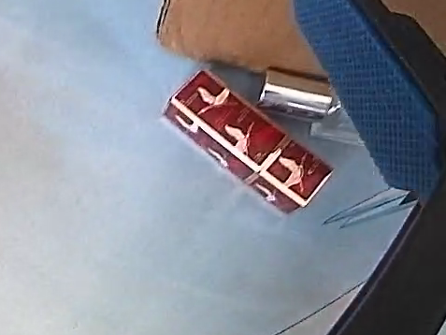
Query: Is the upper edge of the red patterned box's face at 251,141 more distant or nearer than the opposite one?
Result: More distant.
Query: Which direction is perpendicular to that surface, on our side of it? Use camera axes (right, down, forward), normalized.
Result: (0.22, -0.22, -0.95)
